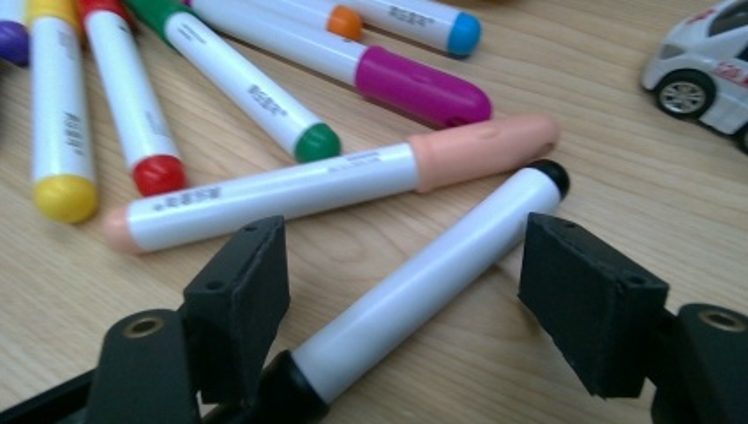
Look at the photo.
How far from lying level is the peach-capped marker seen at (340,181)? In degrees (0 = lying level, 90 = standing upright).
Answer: 1 deg
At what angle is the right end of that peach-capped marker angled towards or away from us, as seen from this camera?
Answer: 2 deg away from us
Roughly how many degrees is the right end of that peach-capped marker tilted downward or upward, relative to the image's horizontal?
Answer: 13 deg upward
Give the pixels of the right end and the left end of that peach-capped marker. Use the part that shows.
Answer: (558,130) and (106,236)
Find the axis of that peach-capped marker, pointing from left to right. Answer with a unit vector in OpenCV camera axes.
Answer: x=0.97, y=-0.24, z=0.09
